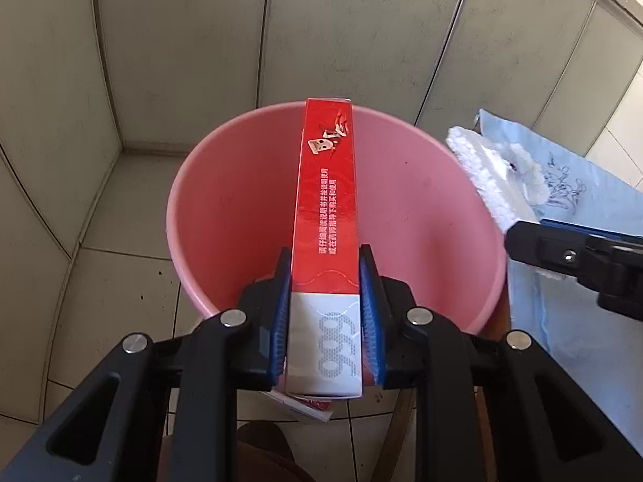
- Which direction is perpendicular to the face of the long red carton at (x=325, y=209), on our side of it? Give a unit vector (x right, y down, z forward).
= (0.06, -0.47, -0.88)
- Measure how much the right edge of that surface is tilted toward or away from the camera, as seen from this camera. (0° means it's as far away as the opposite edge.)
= 5 degrees away from the camera
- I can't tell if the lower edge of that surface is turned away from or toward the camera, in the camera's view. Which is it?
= toward the camera
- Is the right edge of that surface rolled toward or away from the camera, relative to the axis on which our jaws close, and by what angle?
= 3 degrees away from the camera
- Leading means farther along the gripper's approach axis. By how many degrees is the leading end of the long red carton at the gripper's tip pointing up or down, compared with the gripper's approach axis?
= 36 degrees up
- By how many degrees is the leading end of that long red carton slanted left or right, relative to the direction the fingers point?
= 0 degrees
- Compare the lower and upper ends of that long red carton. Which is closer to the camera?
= the lower end
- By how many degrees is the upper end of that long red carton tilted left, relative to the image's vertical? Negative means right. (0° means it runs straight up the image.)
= 0
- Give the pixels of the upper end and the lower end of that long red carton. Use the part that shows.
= (x=326, y=99) and (x=326, y=397)
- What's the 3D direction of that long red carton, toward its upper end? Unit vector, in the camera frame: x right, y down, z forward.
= (0.01, -0.89, 0.45)
